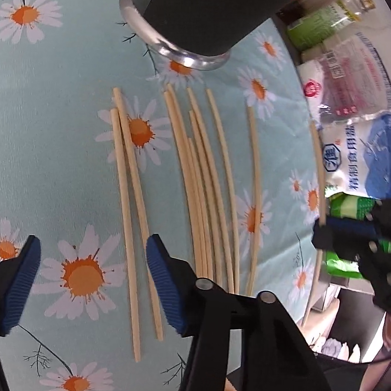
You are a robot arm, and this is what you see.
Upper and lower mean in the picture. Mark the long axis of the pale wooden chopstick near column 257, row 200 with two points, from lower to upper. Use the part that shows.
column 248, row 295 and column 249, row 105
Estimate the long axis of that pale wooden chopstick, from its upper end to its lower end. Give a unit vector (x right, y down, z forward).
(0.01, 1.00, -0.01)
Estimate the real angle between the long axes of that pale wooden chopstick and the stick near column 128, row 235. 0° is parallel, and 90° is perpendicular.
7 degrees.
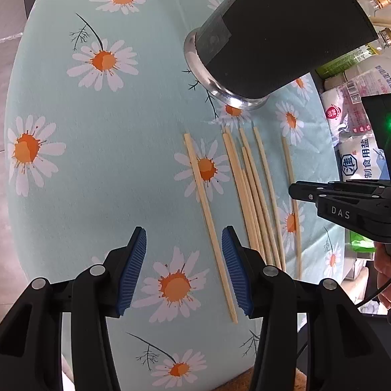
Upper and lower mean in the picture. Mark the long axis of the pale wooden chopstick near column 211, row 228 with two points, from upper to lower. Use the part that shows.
column 185, row 133 and column 234, row 323
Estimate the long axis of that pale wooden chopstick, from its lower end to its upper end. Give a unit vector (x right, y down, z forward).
(-0.26, -0.96, -0.08)
